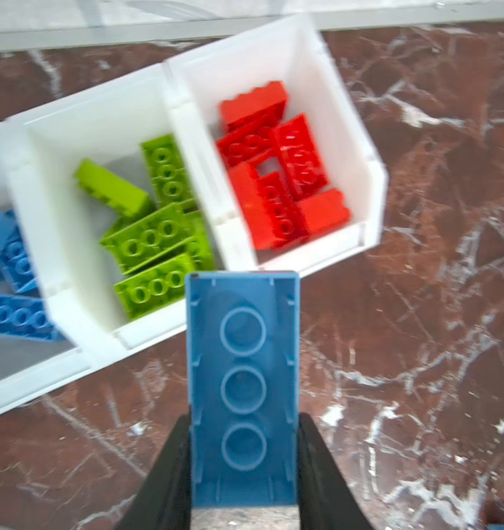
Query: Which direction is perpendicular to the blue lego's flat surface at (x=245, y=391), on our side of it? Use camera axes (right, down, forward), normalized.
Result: [0.01, 0.02, -1.00]
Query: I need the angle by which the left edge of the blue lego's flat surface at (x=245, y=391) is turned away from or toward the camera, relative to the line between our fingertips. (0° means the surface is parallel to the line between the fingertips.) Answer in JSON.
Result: {"direction": "away", "degrees": 1}
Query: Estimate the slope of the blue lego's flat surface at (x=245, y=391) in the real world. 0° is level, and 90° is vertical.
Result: 10 degrees
